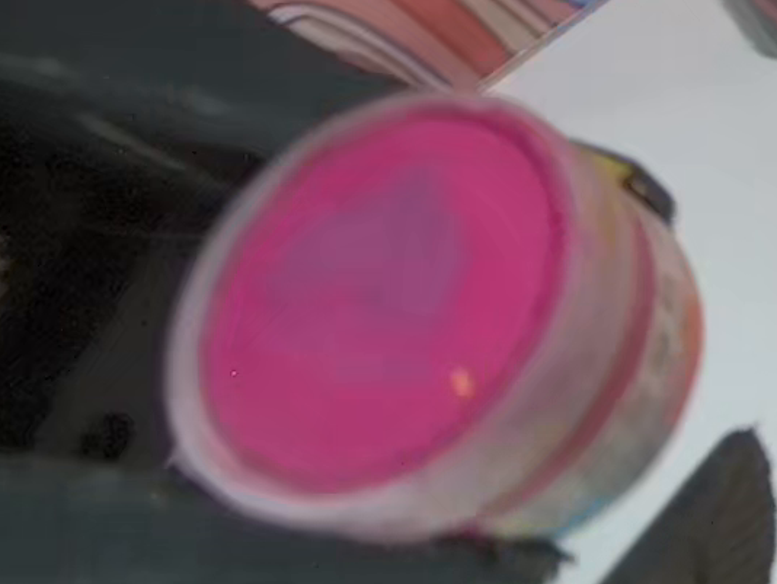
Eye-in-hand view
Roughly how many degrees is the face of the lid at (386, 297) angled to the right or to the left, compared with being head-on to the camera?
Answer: 30 degrees to the left.
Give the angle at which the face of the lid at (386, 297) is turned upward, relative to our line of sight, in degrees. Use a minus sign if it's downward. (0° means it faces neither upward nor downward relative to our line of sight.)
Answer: 19
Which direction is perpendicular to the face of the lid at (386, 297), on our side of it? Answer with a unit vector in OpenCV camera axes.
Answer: [-0.48, -0.29, -0.83]
